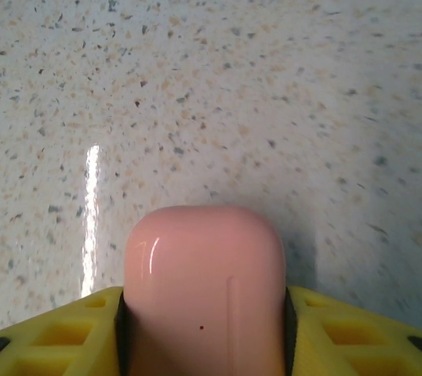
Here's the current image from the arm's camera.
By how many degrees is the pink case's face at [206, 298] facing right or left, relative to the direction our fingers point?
left by 4 degrees
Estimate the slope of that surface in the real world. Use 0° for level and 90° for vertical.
3 degrees
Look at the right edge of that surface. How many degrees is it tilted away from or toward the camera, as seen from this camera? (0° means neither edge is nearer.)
toward by 3 degrees
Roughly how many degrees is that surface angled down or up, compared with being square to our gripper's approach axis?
up by 29 degrees
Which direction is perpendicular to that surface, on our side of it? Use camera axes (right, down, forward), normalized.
[-0.04, -0.06, -1.00]
